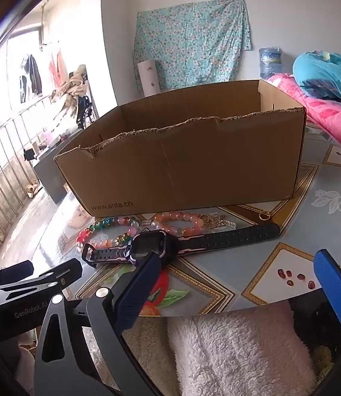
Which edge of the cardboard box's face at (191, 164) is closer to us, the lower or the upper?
the upper edge
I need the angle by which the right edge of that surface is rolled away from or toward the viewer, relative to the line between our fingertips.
away from the viewer by 4°
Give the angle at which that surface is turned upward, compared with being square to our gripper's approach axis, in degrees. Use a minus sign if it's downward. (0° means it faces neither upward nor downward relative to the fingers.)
-31
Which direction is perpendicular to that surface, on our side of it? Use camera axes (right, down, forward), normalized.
(-0.17, 0.70, -0.69)
